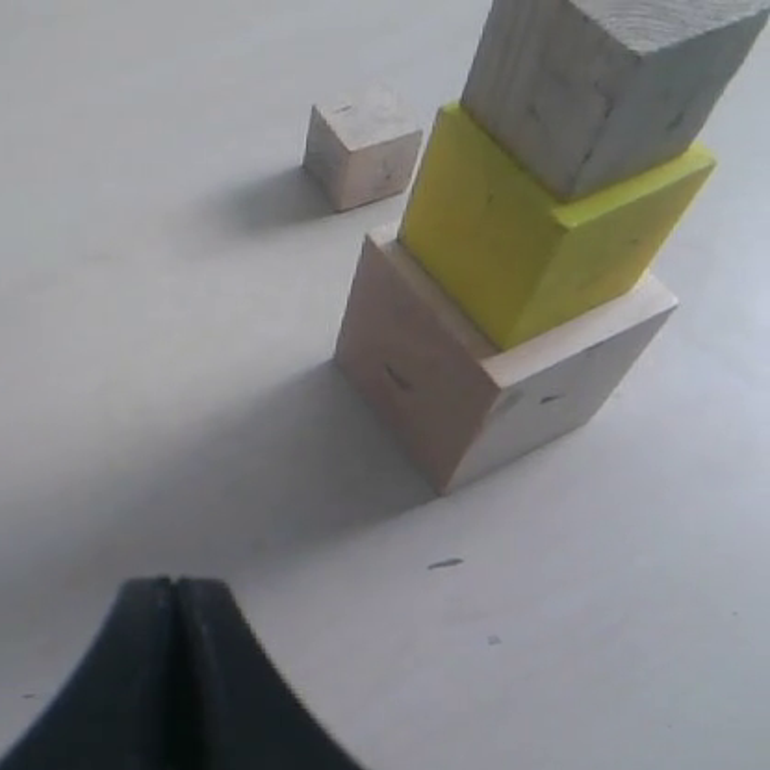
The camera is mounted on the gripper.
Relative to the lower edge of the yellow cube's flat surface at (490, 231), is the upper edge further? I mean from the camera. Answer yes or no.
No
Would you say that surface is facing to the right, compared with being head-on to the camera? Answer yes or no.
No
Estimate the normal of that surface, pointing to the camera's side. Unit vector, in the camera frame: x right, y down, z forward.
[-0.79, 0.38, -0.49]
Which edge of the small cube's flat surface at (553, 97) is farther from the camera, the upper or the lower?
The lower edge
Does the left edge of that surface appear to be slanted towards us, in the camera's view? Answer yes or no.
No
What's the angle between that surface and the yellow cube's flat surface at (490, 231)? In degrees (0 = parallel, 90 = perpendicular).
1 deg
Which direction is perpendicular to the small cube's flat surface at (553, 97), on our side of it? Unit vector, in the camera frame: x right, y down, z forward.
[-0.77, 0.40, -0.50]
